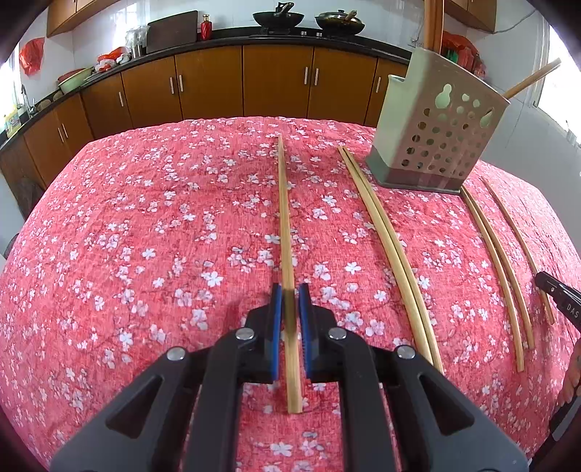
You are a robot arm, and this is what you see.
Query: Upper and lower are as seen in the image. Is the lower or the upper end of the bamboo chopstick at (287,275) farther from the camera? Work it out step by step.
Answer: Ends: upper (280,135); lower (295,413)
Axis, lower to upper (right, down, forward): (-0.05, -0.78, 0.62)
Result: the upper end
